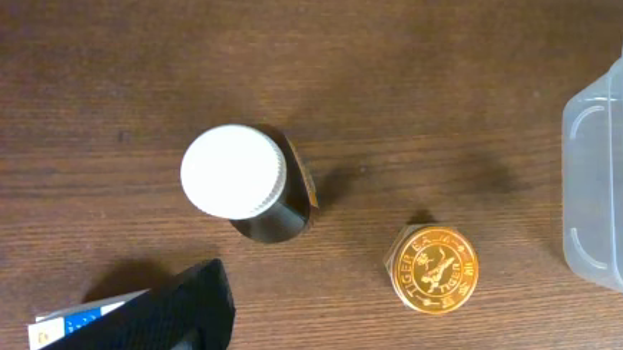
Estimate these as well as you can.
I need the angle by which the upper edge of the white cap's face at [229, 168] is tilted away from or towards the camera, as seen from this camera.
4° away
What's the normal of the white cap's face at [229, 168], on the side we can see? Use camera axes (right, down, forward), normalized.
x=-0.05, y=-0.05, z=-1.00
